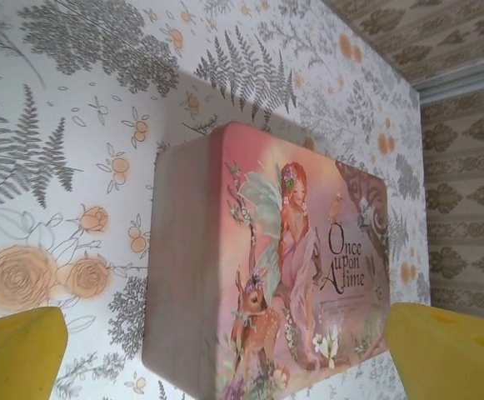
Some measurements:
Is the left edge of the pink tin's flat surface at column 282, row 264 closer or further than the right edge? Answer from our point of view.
Closer

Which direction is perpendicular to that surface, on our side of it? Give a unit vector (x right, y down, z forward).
x=0.72, y=-0.08, z=-0.69

